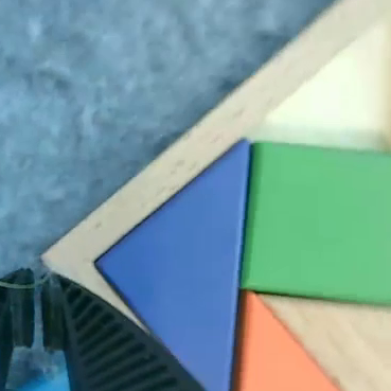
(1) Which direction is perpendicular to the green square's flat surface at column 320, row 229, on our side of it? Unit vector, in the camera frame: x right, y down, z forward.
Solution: x=0.23, y=0.01, z=-0.97
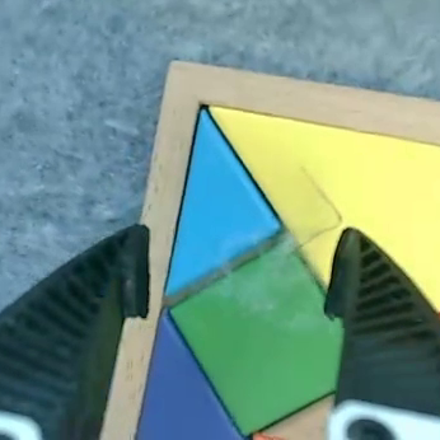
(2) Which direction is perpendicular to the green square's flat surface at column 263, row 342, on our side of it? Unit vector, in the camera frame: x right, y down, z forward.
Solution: x=-0.20, y=0.12, z=-0.97
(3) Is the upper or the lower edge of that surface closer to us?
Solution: The upper edge
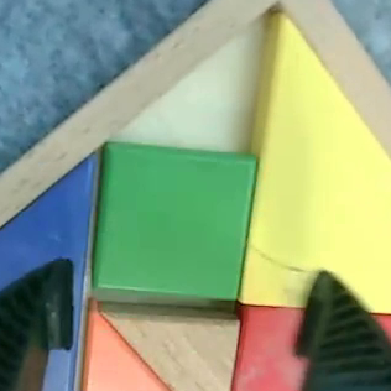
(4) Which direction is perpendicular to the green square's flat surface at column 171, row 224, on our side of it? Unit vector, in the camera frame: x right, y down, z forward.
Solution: x=0.21, y=0.22, z=-0.95
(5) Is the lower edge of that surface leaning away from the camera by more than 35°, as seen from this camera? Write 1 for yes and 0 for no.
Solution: 0
